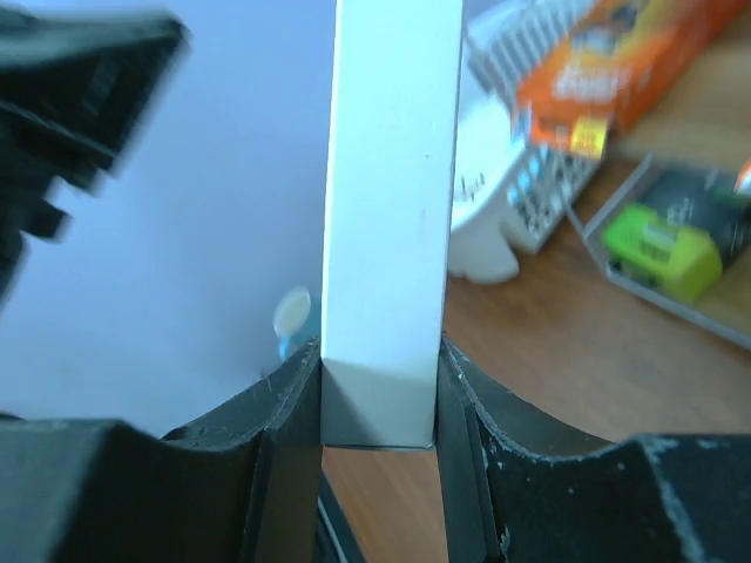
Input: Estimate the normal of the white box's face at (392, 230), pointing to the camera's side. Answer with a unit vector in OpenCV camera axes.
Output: (0.00, 0.08, -1.00)
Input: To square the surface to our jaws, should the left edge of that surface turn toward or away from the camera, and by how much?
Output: Turn it 2 deg away from the camera
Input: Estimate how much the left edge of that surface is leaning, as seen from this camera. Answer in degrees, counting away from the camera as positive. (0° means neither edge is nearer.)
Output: -2
